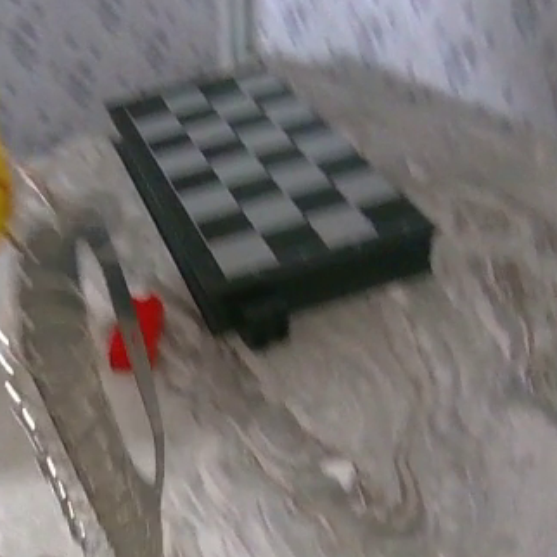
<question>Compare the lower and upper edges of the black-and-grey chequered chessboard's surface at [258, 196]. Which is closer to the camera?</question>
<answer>lower</answer>
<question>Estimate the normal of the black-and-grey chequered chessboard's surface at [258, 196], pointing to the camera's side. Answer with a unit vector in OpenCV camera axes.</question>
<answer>x=-0.03, y=-0.80, z=-0.61</answer>
